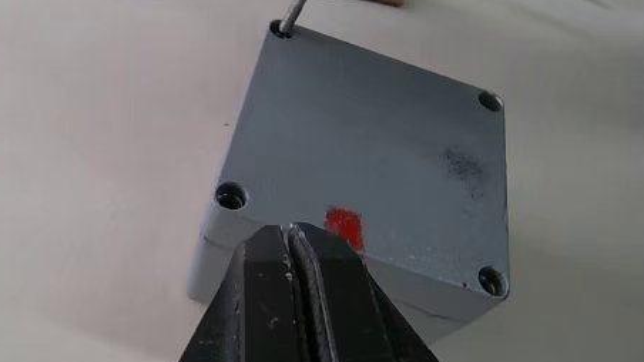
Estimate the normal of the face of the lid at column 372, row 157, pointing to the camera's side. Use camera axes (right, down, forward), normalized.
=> [0.32, -0.52, -0.79]
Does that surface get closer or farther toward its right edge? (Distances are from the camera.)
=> farther
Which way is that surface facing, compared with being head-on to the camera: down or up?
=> up
